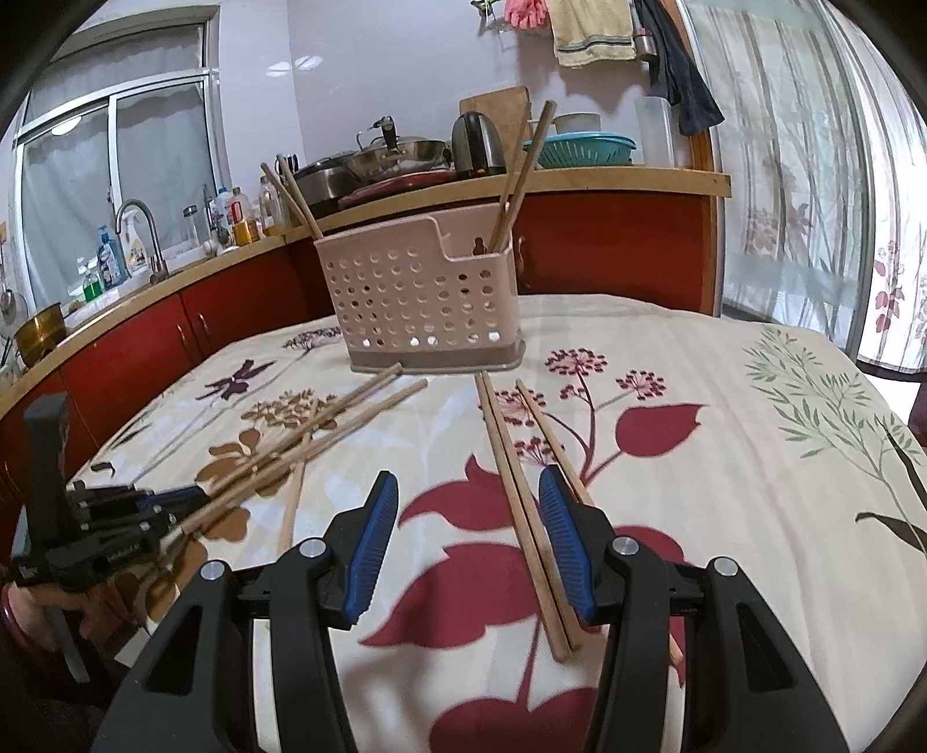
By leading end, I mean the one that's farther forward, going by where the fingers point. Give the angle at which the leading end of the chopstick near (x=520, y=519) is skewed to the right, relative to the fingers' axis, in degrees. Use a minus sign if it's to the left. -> -7
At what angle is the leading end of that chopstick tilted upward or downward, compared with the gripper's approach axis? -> 13° up
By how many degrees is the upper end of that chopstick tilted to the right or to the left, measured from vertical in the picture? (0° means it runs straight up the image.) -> 17° left
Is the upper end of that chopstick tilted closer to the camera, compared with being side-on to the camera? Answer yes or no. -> no
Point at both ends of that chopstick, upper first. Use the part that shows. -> (x=475, y=375) and (x=563, y=661)
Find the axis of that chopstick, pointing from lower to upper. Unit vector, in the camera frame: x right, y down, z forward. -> x=-0.11, y=-0.44, z=0.89
